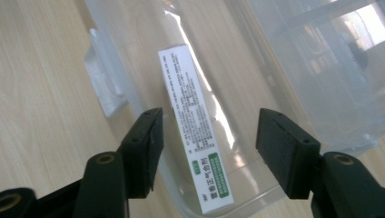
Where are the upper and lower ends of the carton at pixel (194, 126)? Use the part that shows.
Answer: (172, 47) and (219, 210)
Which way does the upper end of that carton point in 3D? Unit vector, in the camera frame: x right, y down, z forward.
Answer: (-0.28, -0.96, 0.09)
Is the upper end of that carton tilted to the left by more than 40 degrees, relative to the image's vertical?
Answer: no
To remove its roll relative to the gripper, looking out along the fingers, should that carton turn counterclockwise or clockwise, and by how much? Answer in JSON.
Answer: {"turn": "CW", "degrees": 18}
